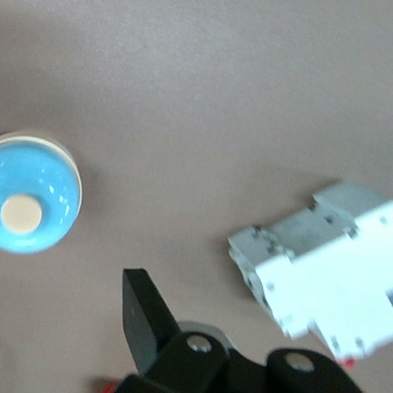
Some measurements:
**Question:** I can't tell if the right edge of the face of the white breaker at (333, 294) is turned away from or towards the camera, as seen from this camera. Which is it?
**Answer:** away

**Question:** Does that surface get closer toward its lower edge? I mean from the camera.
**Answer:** nope

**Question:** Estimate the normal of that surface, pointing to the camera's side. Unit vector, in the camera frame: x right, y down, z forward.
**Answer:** x=0.30, y=0.34, z=-0.89

